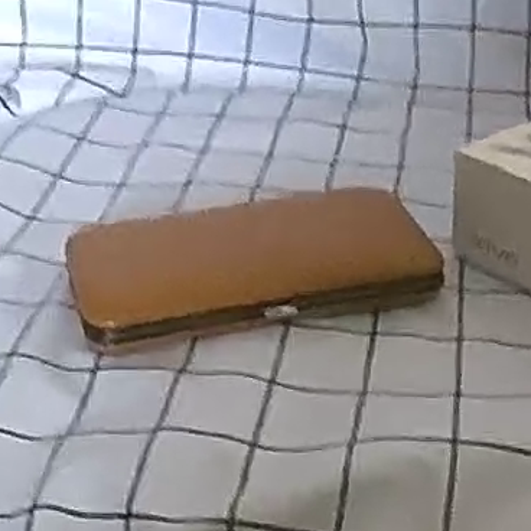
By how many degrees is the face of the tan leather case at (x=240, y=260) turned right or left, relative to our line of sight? 4° left
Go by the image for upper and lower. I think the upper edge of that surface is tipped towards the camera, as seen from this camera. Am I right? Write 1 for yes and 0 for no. 0
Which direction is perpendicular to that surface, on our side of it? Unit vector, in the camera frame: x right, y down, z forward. x=-0.02, y=-0.81, z=-0.58
